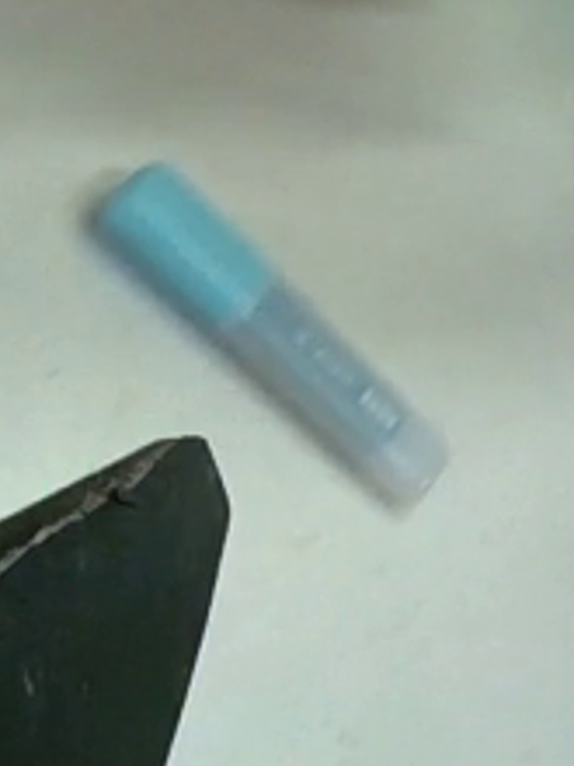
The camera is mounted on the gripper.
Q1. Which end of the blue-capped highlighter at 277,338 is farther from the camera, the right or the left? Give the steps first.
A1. Ends: right 429,485; left 118,184
Axis, left to right (right, down, forward): (0.69, 0.68, 0.24)
Result: right

